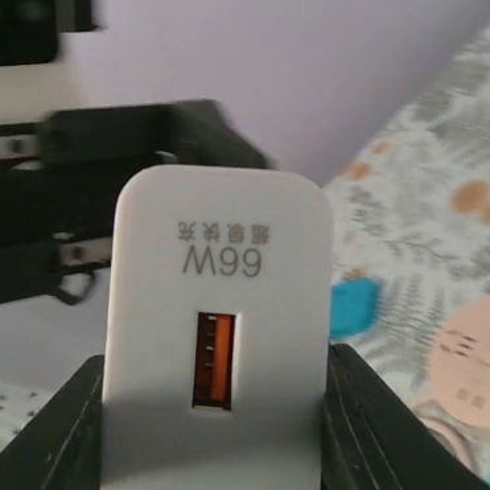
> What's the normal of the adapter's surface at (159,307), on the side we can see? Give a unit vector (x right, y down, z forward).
[0.10, 0.02, -1.00]
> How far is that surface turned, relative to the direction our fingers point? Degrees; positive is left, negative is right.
-5
